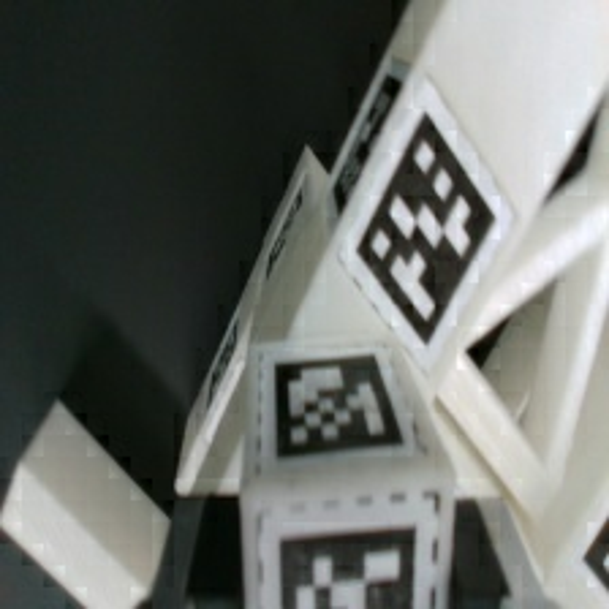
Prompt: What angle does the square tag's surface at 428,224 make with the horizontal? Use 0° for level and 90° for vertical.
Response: 4°

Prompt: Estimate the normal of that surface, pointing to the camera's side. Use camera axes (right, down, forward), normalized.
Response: (0.02, 0.28, -0.96)

